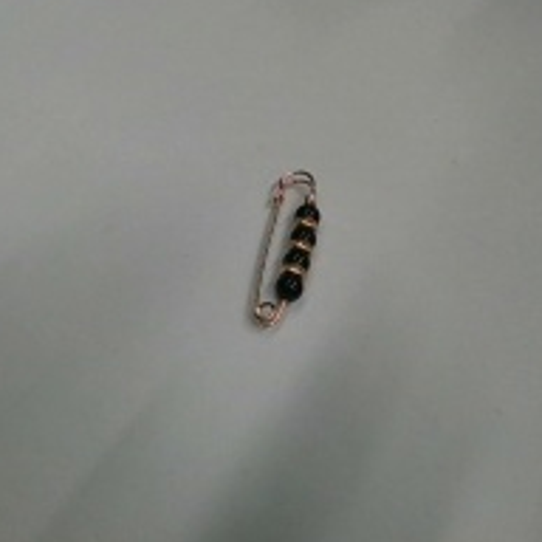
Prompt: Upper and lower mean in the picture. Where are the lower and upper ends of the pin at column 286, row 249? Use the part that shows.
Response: column 268, row 327 and column 304, row 170

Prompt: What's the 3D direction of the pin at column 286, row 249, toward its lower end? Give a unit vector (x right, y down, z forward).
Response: (-0.19, 0.78, -0.59)

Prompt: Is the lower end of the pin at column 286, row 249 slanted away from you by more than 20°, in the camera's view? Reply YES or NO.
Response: NO

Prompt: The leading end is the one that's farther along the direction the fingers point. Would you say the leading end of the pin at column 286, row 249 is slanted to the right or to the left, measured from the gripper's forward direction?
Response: right

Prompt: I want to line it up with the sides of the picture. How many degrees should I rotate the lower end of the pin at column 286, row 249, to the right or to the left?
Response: turn it right by 13°

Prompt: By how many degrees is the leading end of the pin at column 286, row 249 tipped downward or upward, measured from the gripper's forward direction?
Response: up by 31°

